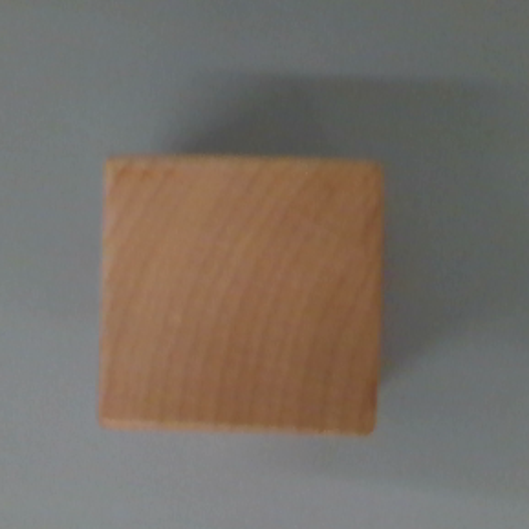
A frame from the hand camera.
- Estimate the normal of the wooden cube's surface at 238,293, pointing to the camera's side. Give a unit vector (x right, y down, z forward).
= [-0.02, -0.01, -1.00]
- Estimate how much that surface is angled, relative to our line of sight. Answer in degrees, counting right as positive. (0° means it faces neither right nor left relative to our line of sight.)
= -2
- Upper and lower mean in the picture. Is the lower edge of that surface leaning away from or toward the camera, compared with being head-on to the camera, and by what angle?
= Away by 1 degree.
